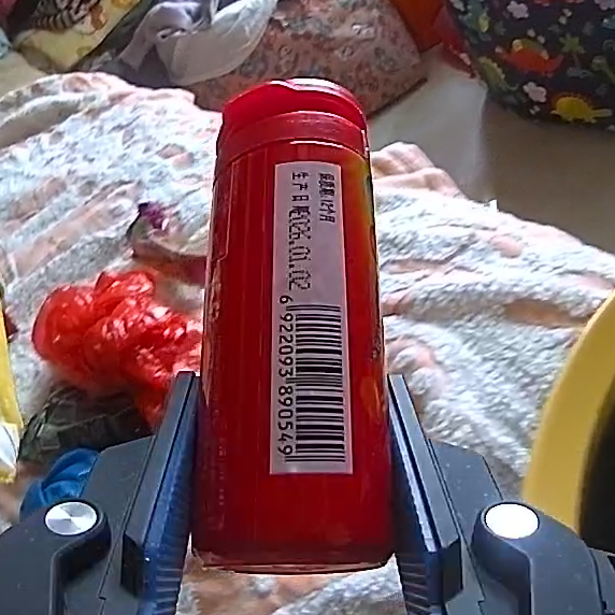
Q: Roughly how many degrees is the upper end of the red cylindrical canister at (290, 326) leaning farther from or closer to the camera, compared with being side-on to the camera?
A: Farther from the camera by 27 deg
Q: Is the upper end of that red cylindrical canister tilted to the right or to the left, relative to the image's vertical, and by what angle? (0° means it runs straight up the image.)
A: 0 deg
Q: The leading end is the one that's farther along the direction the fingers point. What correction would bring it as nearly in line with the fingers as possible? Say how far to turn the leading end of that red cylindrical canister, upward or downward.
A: Turn it downward by 44 deg
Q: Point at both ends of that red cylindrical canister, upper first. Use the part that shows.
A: (289, 80) and (290, 571)
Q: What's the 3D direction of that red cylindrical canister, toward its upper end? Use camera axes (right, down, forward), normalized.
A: [-0.01, -0.91, 0.42]
